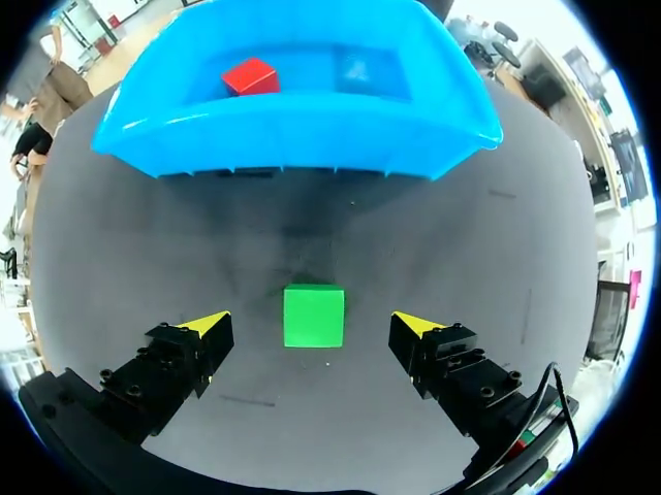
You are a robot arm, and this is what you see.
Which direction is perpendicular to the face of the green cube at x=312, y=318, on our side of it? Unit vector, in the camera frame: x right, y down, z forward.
[0.11, -0.09, -0.99]
